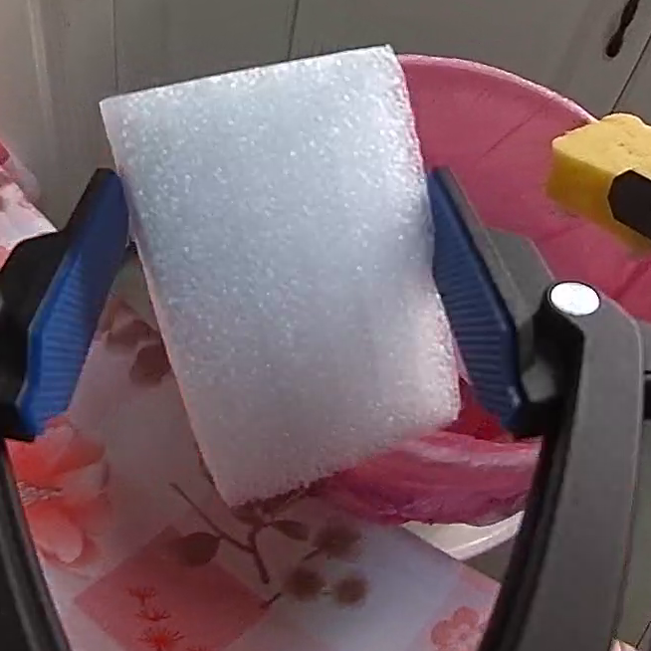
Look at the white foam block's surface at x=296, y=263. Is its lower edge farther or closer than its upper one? Farther
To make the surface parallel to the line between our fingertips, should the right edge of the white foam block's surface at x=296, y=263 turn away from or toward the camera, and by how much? Turn it 3° toward the camera
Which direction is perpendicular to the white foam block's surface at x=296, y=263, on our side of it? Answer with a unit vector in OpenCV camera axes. (0.16, 0.28, -0.95)
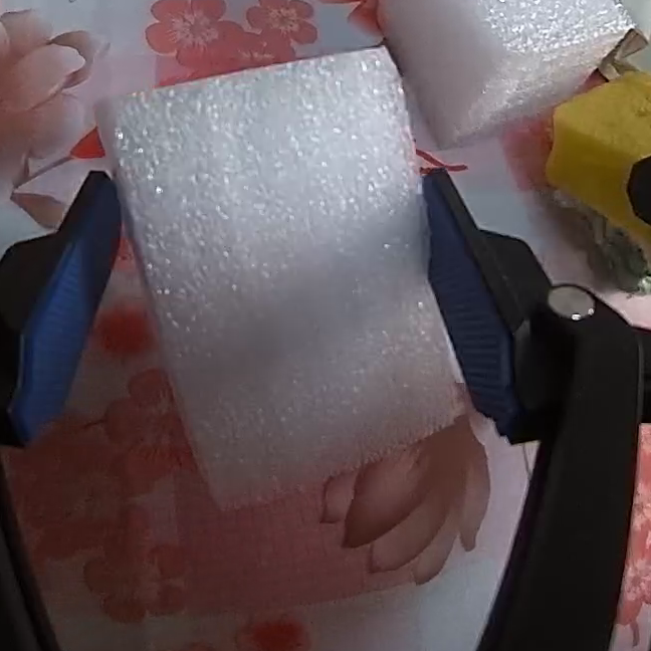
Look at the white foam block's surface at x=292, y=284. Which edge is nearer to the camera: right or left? Left
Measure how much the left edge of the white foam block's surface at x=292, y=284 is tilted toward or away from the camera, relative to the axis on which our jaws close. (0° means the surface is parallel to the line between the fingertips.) 15° toward
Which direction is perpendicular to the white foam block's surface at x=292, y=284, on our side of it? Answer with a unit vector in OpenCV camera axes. (0.36, 0.31, -0.88)
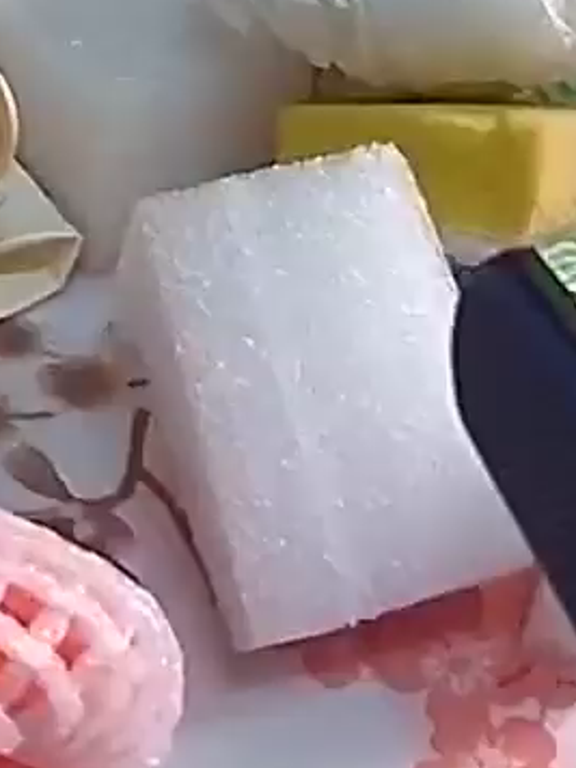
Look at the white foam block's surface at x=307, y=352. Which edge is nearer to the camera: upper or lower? Lower
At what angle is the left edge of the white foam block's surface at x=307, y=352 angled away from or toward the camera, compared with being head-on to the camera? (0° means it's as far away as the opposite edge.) 9° toward
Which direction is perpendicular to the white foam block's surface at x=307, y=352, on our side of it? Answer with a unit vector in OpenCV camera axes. (0.15, -0.22, -0.96)
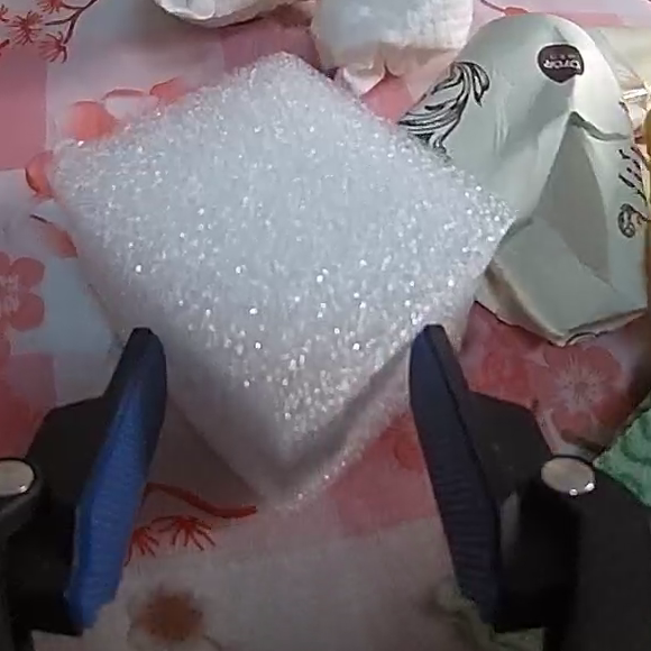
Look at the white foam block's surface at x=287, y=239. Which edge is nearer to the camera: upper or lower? Lower
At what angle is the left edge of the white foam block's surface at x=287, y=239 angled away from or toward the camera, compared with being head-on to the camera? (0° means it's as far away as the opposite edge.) 7° toward
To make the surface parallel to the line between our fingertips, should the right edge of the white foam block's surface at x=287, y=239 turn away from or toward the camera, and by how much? Turn it 5° toward the camera
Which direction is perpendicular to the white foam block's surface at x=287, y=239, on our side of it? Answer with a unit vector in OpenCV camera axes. (0.15, -0.39, -0.91)
